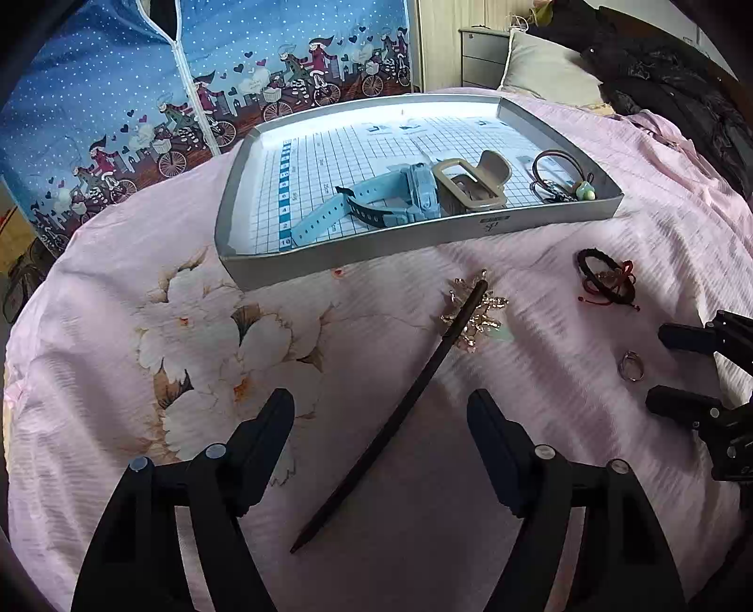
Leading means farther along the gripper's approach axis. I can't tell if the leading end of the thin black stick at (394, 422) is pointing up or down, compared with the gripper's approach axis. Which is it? up
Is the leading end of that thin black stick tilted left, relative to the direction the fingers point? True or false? false
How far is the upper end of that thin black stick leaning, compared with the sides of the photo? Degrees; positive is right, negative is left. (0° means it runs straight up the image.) 36
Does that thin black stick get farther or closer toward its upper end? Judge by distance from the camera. farther
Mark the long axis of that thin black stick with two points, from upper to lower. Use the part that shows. (484, 280) and (290, 552)
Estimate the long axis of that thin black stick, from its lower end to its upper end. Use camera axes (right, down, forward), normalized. x=0.58, y=-0.70, z=0.41
